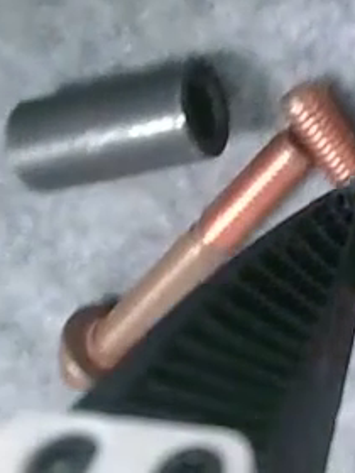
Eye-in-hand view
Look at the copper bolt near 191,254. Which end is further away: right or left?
Left
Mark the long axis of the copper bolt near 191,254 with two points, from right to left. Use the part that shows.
301,147 and 64,378
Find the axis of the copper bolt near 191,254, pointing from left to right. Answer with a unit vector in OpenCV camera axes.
(0.54, -0.56, -0.63)
